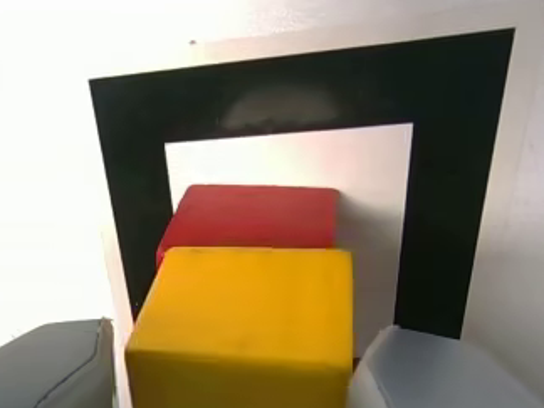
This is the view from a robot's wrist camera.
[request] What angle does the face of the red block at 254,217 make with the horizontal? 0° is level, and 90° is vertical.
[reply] 87 degrees.
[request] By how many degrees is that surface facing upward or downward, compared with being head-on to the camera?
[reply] Upward by 68 degrees.
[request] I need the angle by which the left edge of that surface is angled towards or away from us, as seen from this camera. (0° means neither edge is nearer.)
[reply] Towards us by 3 degrees.
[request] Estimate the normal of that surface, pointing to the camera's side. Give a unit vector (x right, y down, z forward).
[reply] [0.03, -0.93, -0.36]
